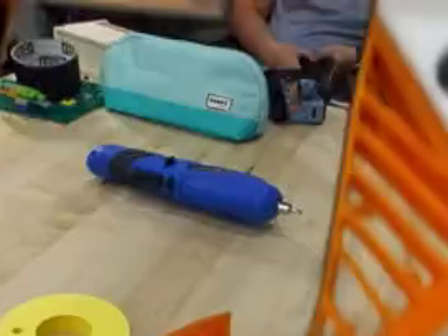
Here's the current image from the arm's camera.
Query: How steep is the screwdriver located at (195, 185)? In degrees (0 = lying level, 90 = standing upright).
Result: 1°
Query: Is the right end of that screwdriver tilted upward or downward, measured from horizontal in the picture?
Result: downward
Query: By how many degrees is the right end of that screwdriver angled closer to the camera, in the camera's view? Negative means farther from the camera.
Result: 24
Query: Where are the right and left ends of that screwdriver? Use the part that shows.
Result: (298, 215) and (88, 155)
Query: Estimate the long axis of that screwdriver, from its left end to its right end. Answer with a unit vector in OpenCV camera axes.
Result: (0.90, 0.24, -0.36)
